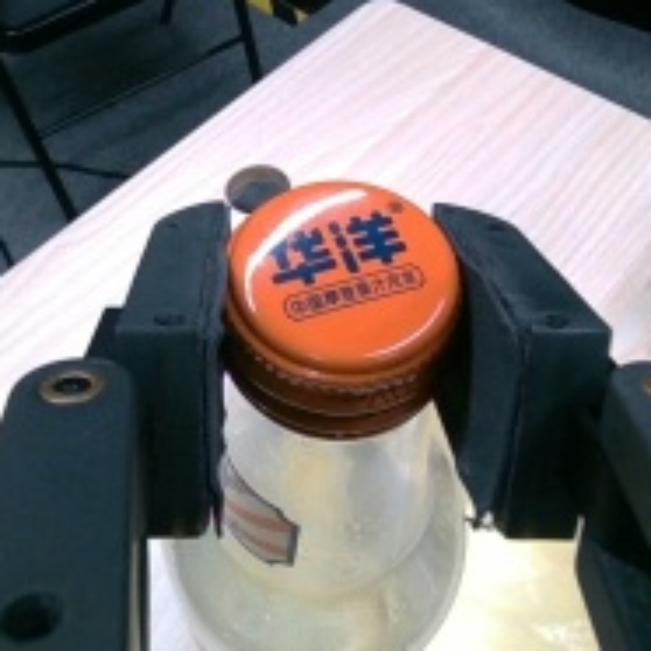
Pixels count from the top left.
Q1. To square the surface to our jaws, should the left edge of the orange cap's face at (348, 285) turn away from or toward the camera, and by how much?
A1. turn it 2° toward the camera

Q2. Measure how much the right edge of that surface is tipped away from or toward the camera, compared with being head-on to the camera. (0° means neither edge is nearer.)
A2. 4° away

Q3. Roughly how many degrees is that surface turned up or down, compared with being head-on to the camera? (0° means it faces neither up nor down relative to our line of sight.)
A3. 37° up

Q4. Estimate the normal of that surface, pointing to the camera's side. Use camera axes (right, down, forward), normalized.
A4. [0.03, -0.56, -0.83]

